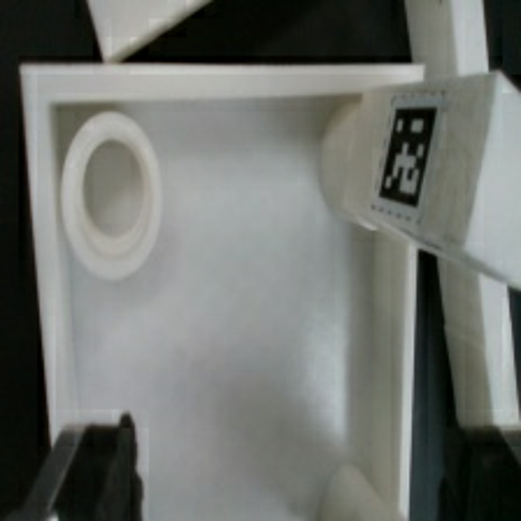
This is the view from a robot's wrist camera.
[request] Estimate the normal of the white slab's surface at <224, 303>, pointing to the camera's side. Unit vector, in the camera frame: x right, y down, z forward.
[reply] [0.36, 0.20, -0.91]
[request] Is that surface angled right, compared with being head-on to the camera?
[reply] yes
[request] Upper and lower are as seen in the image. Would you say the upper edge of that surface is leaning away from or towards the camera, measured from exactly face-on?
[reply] towards
